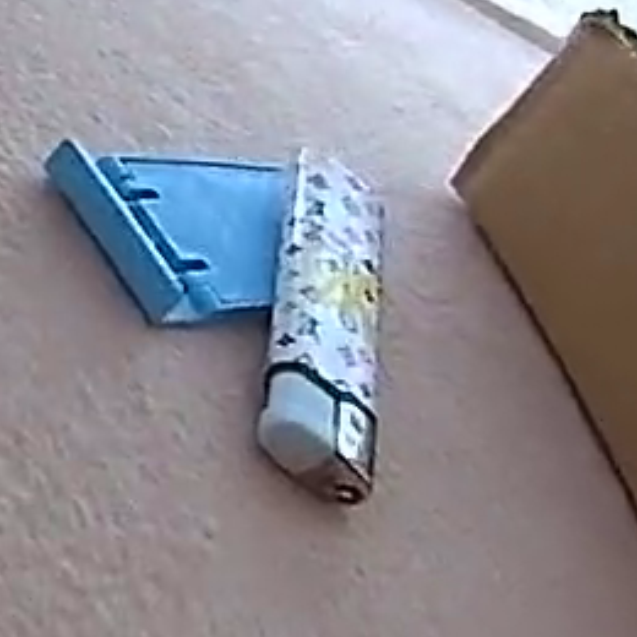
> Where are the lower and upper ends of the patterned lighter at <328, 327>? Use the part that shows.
<306, 494> and <343, 159>
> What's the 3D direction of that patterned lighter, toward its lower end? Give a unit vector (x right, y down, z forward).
[-0.11, 0.63, -0.77]
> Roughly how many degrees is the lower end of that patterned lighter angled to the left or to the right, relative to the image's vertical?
To the left by 6 degrees
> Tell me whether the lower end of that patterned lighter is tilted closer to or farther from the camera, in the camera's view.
Closer to the camera
